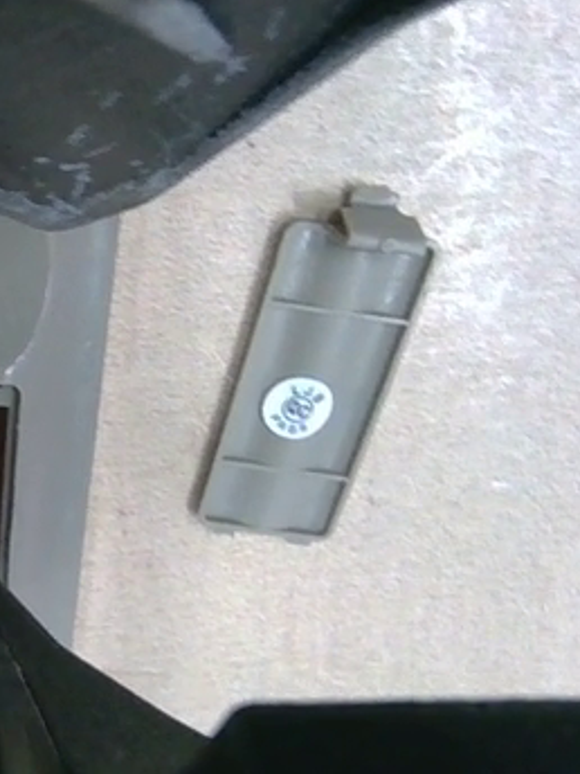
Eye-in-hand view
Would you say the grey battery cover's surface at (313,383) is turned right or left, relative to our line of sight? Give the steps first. Normal (right, down, forward): [0.29, 0.46, -0.84]
Result: Right
